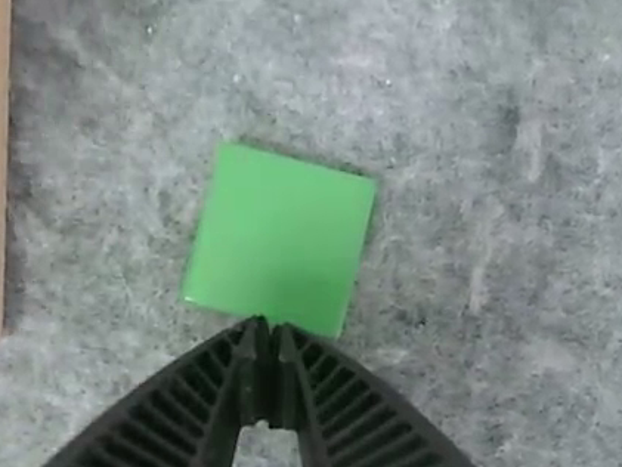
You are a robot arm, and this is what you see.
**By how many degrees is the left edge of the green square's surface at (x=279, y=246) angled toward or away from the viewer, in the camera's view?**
toward by 6 degrees

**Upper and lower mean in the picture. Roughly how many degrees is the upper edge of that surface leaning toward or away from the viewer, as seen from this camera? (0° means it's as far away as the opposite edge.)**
away by 2 degrees

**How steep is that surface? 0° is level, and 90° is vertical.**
1 degree

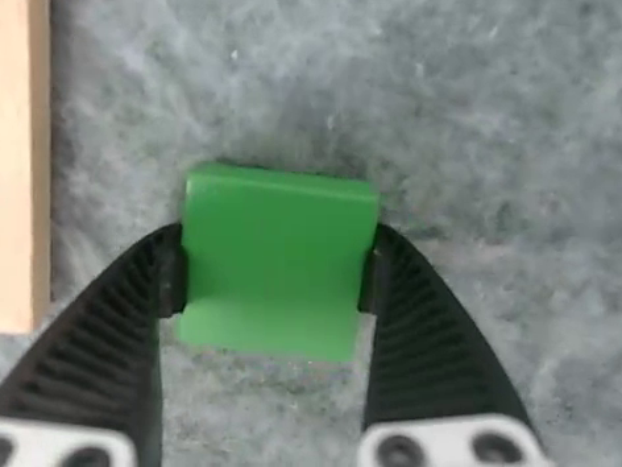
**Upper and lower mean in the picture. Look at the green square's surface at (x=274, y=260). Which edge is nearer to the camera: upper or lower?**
upper

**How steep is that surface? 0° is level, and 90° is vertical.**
3 degrees

